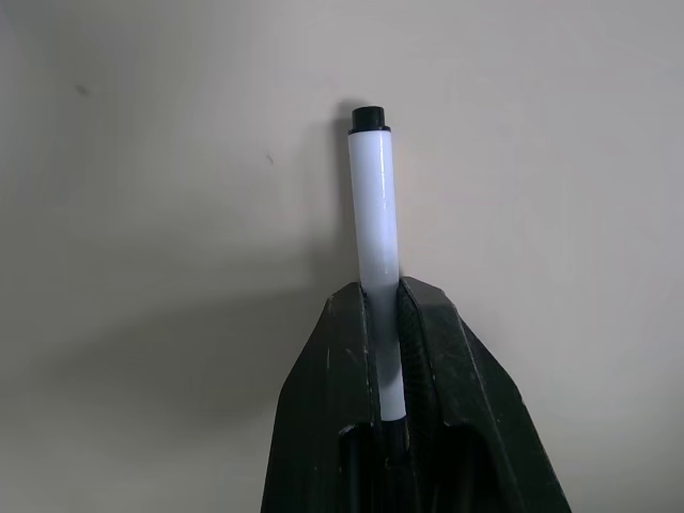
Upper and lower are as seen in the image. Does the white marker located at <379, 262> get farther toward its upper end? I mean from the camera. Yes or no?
no

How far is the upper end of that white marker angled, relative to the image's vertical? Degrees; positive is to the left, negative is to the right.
6

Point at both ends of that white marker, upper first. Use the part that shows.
<363, 107> and <395, 420>

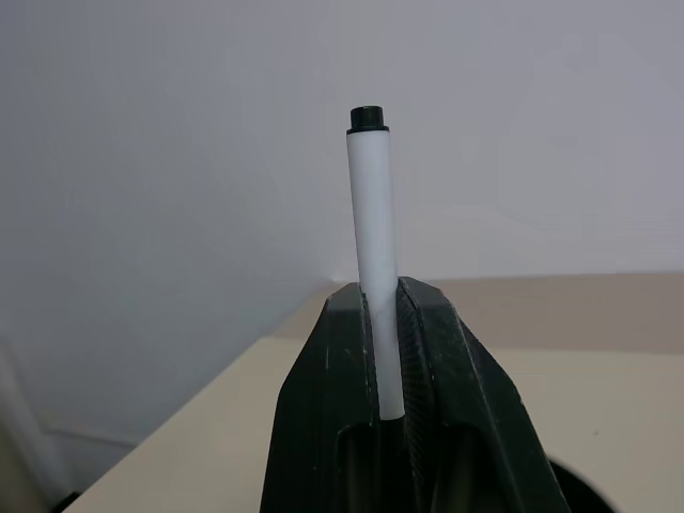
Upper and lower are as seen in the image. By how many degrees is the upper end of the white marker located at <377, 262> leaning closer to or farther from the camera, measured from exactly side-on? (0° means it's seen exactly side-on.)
closer by 5 deg

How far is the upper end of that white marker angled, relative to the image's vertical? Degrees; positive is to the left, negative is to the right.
5

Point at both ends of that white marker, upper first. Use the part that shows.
<362, 107> and <392, 419>

